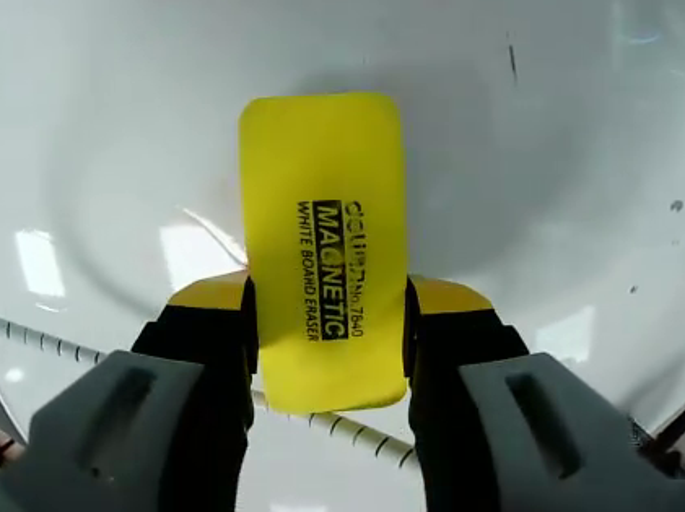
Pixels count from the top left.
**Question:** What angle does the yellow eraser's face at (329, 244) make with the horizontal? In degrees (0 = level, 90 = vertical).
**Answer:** 6°

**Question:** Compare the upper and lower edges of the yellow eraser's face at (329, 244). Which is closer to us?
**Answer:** the upper edge

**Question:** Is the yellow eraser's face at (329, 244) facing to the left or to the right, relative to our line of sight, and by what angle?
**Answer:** to the right by 1°

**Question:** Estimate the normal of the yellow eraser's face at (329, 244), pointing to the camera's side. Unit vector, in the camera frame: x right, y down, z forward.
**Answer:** (0.06, 0.23, -0.97)

